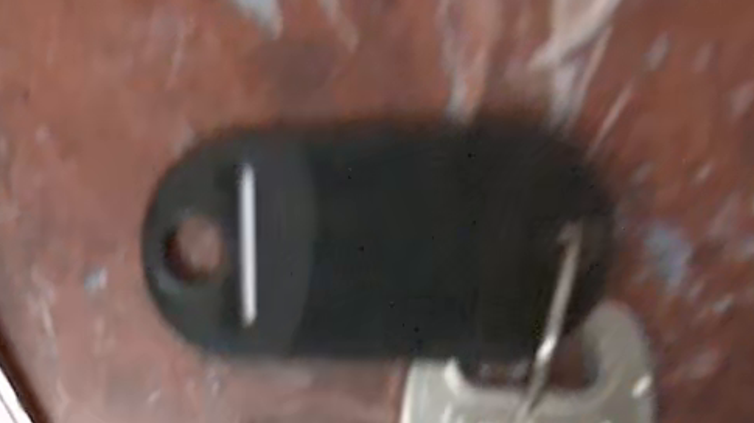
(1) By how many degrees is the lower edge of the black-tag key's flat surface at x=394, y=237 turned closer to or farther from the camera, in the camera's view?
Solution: 0°
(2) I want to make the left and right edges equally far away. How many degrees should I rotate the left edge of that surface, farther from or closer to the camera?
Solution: turn it closer to the camera by 11°
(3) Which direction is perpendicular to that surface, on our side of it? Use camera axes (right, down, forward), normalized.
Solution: (-0.20, -0.02, -0.98)
